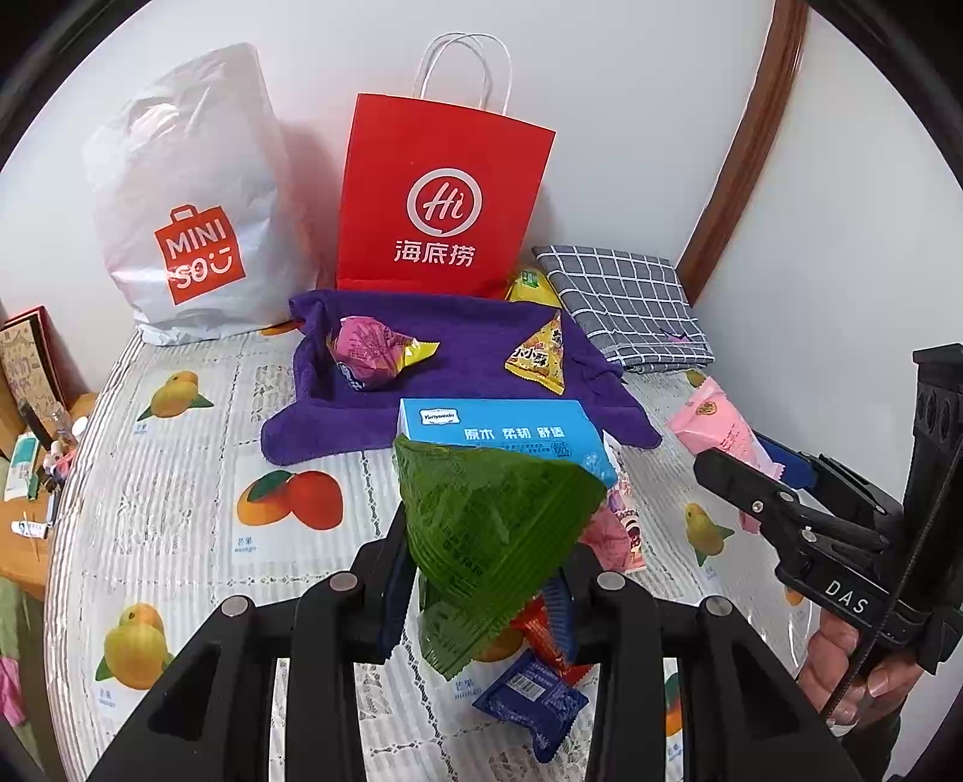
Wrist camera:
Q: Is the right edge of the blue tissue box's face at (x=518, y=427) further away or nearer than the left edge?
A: Further away.
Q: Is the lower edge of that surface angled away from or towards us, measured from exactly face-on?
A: Towards.
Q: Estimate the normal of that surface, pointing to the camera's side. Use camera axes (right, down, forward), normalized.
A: x=0.25, y=-0.75, z=-0.61
